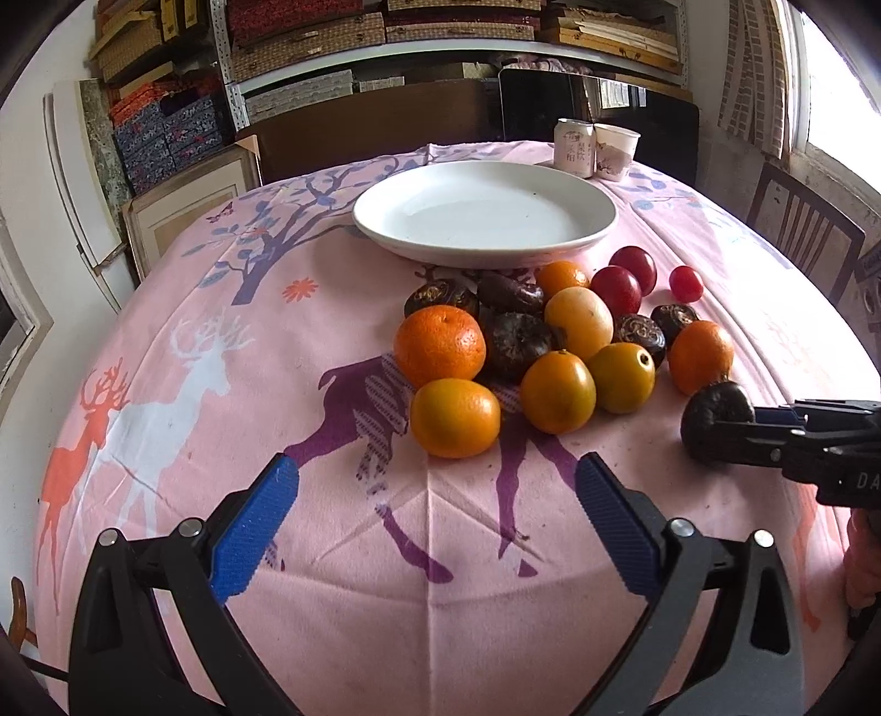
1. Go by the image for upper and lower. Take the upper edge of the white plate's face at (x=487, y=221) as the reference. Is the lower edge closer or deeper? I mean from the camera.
closer
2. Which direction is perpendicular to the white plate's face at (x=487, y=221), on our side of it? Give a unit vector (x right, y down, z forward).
(-0.07, -0.67, -0.74)
